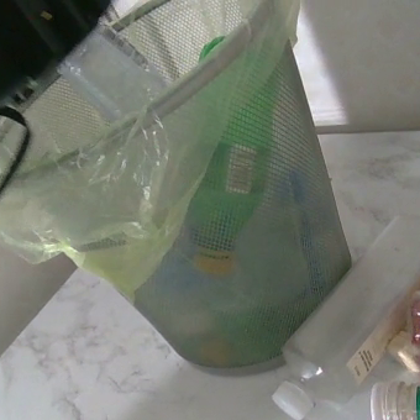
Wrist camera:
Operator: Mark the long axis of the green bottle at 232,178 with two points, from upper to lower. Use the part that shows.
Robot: 266,75 and 201,271
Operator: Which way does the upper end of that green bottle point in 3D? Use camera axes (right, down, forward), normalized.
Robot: x=0.30, y=-0.94, z=-0.17
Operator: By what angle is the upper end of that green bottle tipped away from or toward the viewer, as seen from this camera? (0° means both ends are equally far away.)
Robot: Toward by 6 deg.
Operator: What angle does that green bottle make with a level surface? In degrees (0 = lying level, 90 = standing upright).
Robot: 40 deg.
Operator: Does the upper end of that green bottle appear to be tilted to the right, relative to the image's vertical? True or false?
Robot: True.
